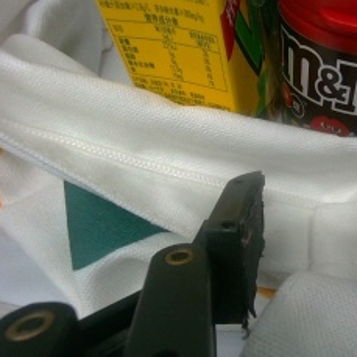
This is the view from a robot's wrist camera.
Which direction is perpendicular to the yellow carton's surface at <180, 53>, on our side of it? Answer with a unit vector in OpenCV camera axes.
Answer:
x=-0.45, y=0.73, z=-0.52
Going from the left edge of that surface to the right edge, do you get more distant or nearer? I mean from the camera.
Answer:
Nearer
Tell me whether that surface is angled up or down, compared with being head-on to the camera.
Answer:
Down
